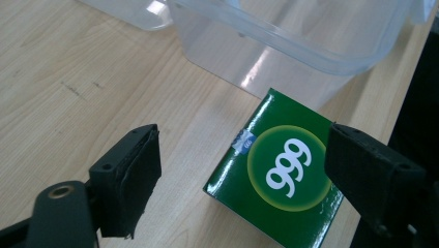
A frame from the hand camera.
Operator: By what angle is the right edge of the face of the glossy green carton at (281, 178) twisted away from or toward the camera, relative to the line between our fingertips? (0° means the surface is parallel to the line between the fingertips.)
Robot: 0°
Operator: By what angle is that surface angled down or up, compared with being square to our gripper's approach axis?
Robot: up by 37°
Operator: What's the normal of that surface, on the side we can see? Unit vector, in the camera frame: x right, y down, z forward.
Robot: [-0.01, -0.33, -0.94]
